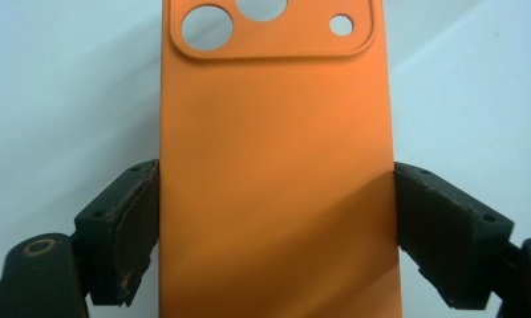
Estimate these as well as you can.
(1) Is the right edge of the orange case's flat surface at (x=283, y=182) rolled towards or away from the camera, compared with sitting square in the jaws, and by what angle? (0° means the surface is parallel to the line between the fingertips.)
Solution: 1 degree away from the camera
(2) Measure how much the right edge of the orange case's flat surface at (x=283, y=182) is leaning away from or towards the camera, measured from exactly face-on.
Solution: 8 degrees away from the camera
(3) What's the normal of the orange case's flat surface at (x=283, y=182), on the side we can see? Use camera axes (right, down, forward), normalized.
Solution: x=0.07, y=-0.07, z=-1.00
